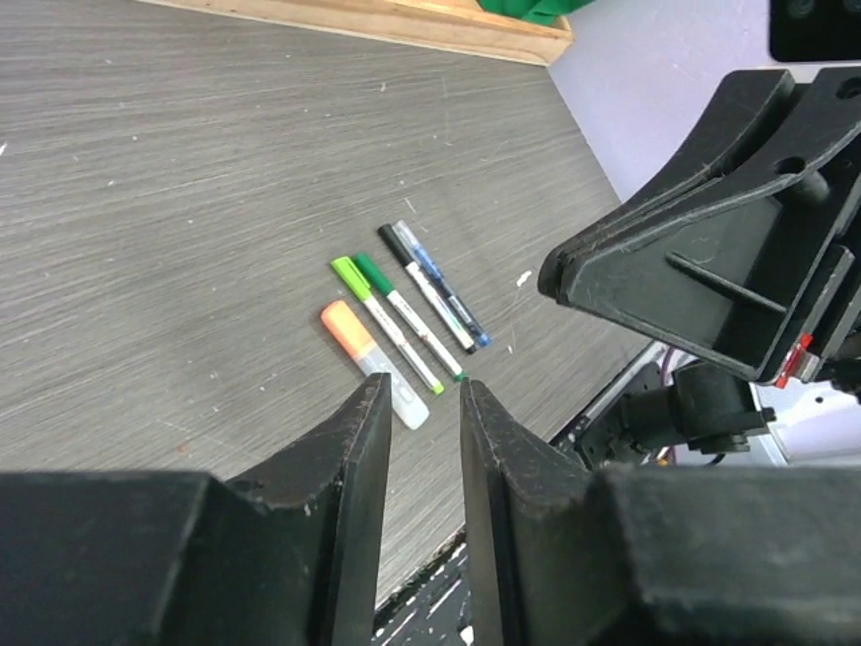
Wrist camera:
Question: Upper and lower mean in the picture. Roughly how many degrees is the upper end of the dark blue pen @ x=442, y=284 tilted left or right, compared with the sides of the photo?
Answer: 36° left

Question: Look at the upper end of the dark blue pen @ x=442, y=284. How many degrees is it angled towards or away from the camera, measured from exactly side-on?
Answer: 4° towards the camera

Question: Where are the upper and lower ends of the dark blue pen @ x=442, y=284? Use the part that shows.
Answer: x=396, y=222 and x=487, y=345

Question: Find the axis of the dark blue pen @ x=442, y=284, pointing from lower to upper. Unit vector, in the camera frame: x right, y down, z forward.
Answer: (-0.60, -0.80, -0.11)

